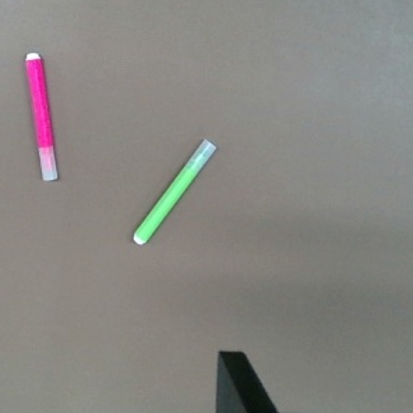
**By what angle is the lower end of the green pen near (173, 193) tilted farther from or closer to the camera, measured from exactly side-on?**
Farther from the camera by 5°.

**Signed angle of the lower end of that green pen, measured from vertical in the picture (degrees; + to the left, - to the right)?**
36

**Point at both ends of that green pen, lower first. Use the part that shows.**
(137, 243) and (211, 142)

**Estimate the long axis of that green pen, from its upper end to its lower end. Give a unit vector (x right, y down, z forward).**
(-0.59, 0.80, 0.07)

